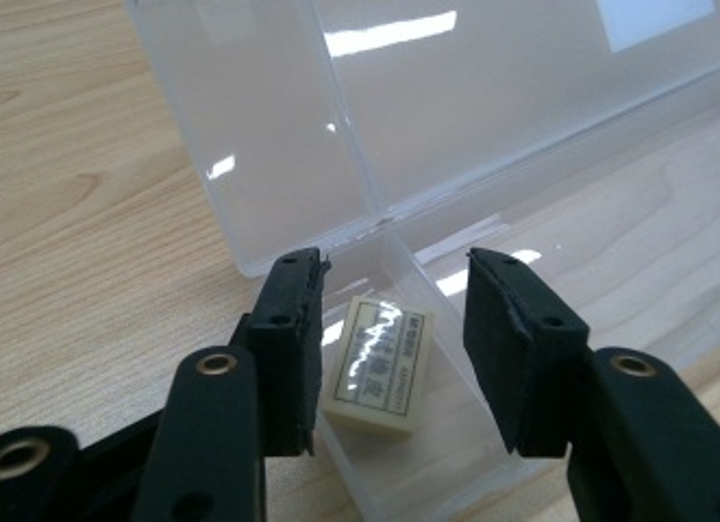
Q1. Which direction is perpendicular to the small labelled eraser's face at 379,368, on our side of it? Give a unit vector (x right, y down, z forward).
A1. [0.02, -0.51, -0.86]

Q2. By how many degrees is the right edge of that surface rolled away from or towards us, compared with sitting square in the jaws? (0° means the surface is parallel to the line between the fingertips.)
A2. 0°

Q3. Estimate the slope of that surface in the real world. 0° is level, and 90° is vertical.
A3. 2°

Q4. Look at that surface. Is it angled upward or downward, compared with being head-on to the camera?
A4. upward

